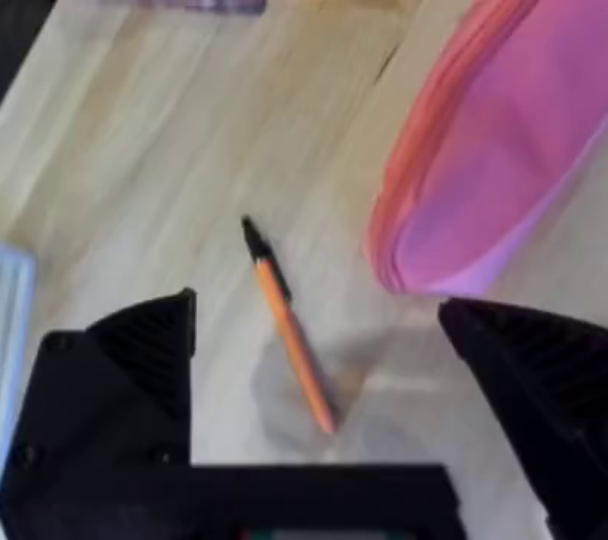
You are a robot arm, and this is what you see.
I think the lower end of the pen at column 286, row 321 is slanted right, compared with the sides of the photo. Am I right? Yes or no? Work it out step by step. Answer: Ends: lower column 329, row 433; upper column 246, row 215
Result: Yes
